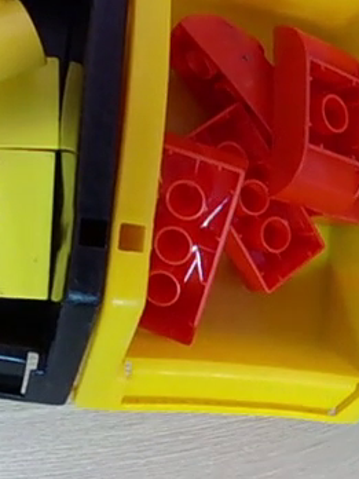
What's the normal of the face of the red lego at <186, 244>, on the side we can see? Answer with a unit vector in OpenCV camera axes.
(-0.16, 0.27, -0.95)
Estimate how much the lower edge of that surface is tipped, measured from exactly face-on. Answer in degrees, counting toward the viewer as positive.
-16
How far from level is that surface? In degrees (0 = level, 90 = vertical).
31 deg
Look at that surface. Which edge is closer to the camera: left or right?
right
